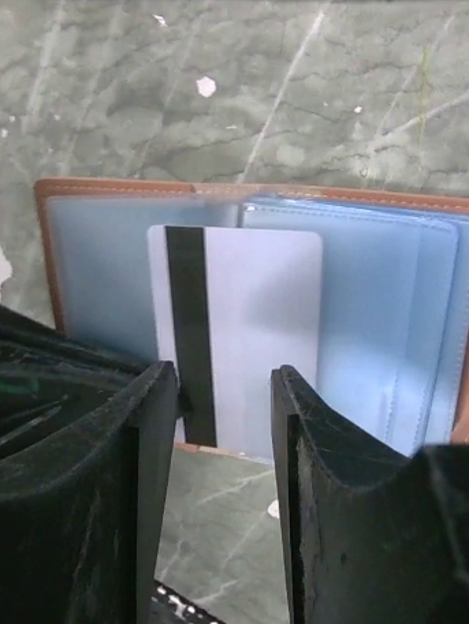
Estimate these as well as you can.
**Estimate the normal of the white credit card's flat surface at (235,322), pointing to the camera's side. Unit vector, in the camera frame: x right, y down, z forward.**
x=-0.31, y=0.39, z=-0.87

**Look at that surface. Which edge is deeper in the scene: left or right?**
Left.

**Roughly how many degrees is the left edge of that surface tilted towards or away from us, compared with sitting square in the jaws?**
Away by 17°.

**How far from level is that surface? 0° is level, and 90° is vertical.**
16°.

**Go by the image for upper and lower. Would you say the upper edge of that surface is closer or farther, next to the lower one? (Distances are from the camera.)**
Closer.

